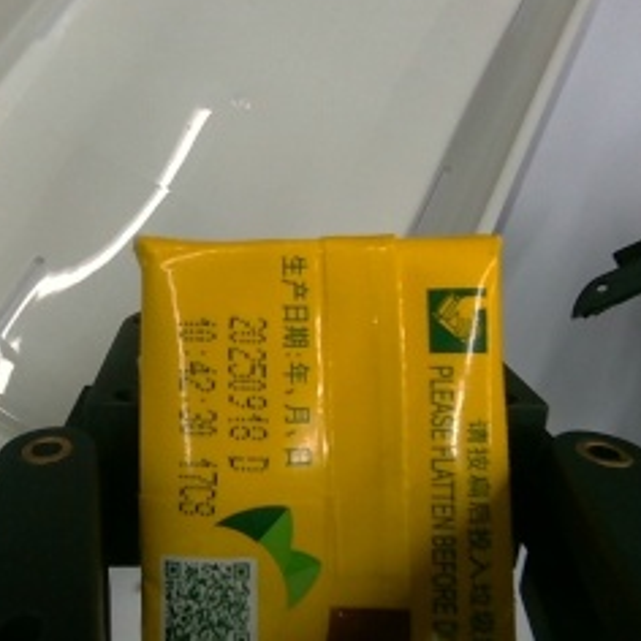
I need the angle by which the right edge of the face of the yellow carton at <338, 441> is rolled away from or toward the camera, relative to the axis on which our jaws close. toward the camera by 1°
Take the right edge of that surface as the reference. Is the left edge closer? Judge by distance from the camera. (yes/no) yes
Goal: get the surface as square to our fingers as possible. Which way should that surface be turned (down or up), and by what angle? turn it down by 23°
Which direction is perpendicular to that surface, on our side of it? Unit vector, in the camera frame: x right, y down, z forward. [0.12, -0.09, -0.99]
